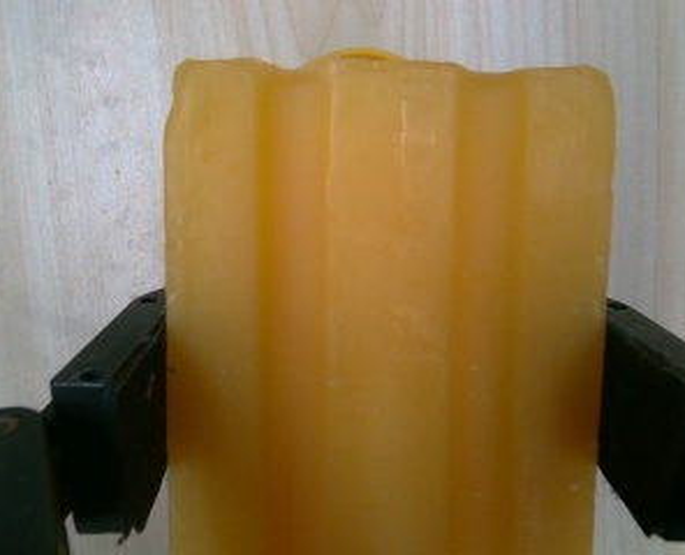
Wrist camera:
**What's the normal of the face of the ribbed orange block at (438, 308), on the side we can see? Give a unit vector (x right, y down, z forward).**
(0.14, 0.09, -0.99)

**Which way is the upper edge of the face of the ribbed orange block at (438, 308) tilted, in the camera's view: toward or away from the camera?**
toward the camera

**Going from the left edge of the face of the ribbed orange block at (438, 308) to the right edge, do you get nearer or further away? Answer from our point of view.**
further away

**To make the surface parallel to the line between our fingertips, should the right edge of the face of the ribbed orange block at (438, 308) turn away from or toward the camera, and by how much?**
turn it toward the camera by 5 degrees

